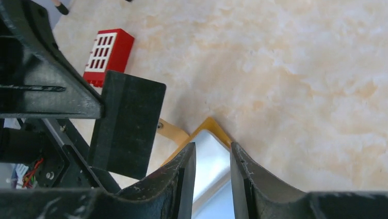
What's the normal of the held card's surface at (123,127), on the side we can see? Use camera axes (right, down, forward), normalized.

x=-0.13, y=0.04, z=-0.99

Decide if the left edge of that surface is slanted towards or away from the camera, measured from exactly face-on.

Away.

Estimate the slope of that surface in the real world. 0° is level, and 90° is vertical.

31°.

